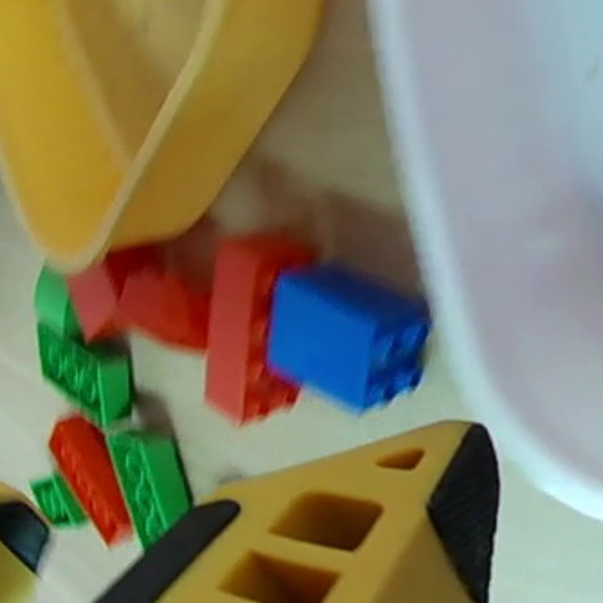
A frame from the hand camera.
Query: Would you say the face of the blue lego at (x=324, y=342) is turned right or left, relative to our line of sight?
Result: Left.
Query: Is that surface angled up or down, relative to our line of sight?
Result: Down.
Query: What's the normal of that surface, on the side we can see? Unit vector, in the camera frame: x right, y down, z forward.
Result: x=-0.64, y=0.18, z=-0.75
